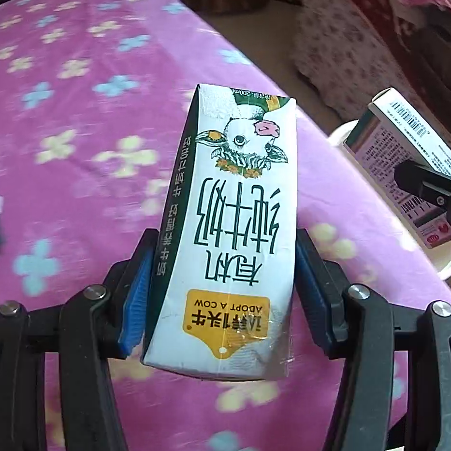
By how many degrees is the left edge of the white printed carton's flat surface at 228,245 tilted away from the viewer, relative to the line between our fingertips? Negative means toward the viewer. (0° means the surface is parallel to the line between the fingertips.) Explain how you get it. Normal (right, down, forward): x=0.10, y=-0.28, z=-0.95
Line between the fingertips: x=1.00, y=0.00, z=0.02
Result: -4
